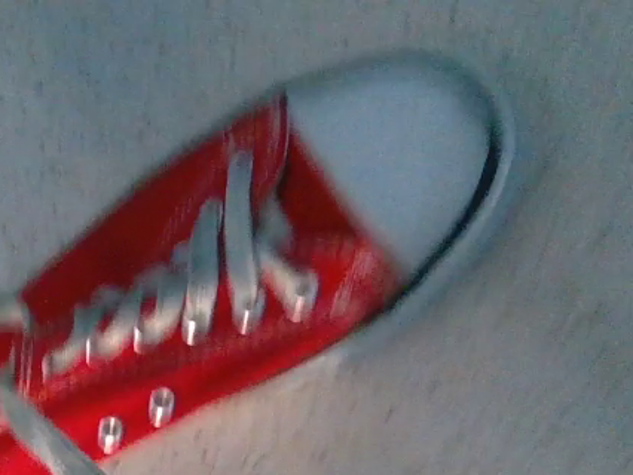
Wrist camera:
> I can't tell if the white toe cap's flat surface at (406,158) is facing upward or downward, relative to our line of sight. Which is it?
Up
